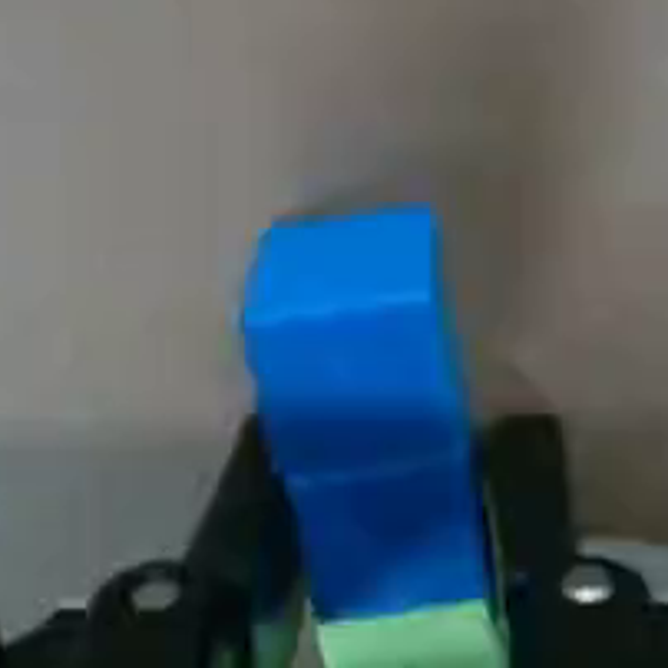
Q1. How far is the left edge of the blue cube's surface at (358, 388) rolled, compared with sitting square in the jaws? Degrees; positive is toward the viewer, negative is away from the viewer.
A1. 5

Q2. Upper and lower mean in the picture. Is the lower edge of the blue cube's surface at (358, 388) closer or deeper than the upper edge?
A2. Deeper

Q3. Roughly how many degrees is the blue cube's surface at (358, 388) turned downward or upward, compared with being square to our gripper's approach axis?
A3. 9° down

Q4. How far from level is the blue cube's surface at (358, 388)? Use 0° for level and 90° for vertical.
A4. 3°

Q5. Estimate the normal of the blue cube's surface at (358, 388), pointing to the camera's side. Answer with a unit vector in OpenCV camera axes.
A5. [-0.03, 0.49, -0.87]

